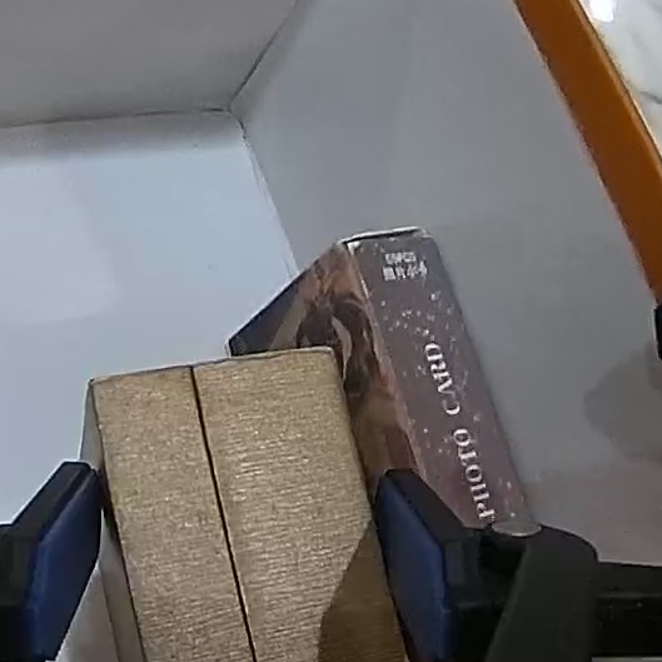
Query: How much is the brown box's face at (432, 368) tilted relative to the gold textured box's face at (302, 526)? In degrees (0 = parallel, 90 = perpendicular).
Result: 14 deg
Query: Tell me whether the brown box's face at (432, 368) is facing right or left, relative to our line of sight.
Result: right
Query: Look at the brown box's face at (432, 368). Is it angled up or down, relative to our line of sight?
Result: up
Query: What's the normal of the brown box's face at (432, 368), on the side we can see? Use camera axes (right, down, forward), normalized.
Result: x=0.44, y=-0.41, z=-0.80
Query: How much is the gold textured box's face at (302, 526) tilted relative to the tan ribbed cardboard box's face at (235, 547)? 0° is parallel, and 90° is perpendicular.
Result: 1 deg
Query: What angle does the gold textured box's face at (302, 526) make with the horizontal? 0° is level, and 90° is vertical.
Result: 13 deg
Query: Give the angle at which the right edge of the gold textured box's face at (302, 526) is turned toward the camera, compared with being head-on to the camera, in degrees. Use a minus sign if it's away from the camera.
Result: -13
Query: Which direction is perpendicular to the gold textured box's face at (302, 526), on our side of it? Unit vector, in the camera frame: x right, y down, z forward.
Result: x=0.25, y=-0.31, z=-0.92
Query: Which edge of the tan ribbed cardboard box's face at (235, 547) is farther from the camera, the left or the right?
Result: right
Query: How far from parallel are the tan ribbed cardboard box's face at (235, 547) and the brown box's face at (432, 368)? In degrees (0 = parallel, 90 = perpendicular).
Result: 15 deg
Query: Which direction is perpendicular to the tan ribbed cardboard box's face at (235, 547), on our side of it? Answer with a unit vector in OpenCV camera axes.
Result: x=0.24, y=-0.31, z=-0.92
